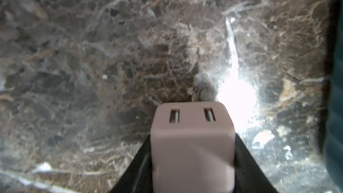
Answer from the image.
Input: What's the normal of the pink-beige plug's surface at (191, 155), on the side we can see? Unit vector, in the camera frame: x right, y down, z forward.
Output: [-0.03, 0.38, -0.92]
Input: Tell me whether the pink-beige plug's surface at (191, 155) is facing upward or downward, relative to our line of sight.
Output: down
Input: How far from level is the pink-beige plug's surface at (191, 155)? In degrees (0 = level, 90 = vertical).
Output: 8 degrees
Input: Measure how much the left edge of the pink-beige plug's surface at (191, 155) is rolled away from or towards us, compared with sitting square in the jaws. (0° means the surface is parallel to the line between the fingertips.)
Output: 5 degrees towards
